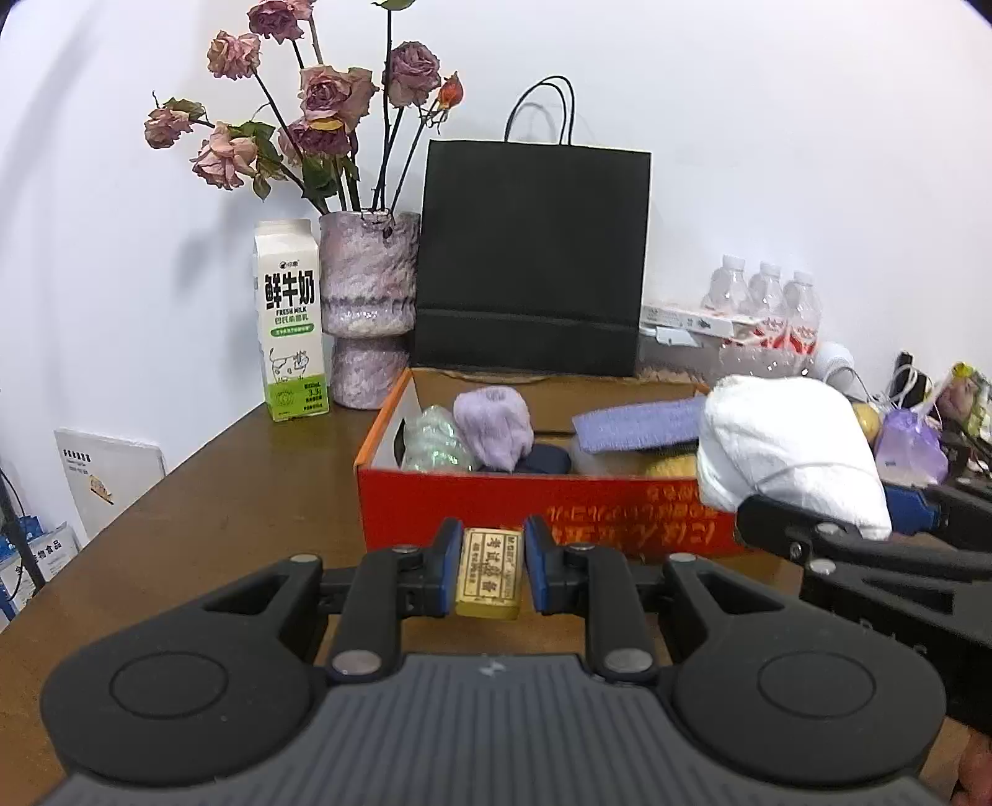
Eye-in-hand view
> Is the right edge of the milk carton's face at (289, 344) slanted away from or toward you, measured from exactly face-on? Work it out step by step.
Normal (right, down, forward): x=0.56, y=0.28, z=-0.78
Result: away from me
